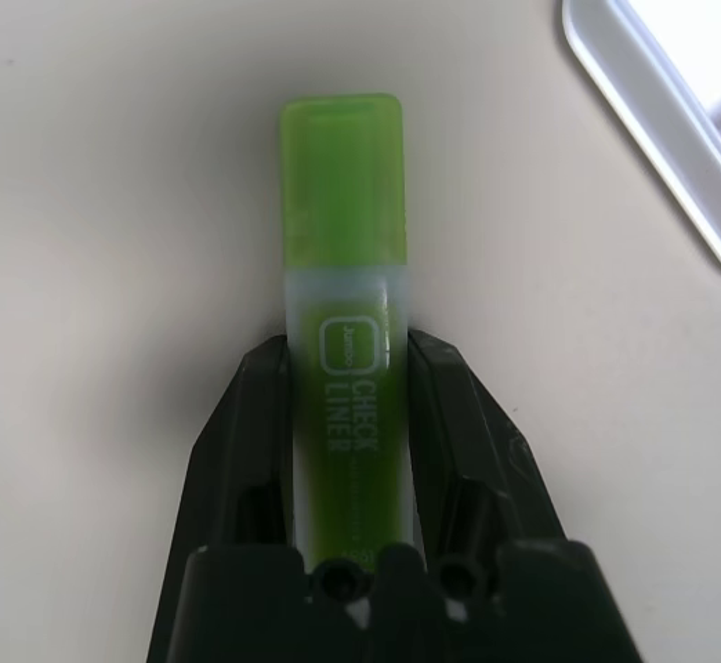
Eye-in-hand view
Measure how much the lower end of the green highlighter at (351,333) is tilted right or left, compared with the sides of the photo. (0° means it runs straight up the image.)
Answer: Right by 2 degrees
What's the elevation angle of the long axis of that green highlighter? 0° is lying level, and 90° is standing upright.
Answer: 5 degrees
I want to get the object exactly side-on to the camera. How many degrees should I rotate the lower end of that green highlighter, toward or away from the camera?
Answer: Turn it toward the camera by 4 degrees
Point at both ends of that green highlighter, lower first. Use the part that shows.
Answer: (357,569) and (343,96)
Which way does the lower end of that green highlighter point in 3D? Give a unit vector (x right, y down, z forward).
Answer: (0.03, 1.00, 0.06)
